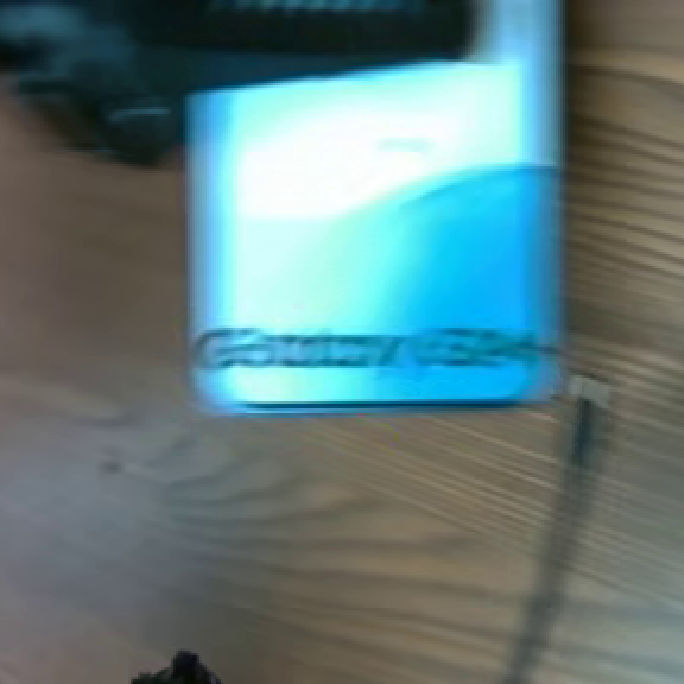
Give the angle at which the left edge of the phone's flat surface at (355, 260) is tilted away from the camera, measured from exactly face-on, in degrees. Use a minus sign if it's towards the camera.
17
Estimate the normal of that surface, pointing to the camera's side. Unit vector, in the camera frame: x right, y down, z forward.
x=-0.30, y=0.01, z=-0.95
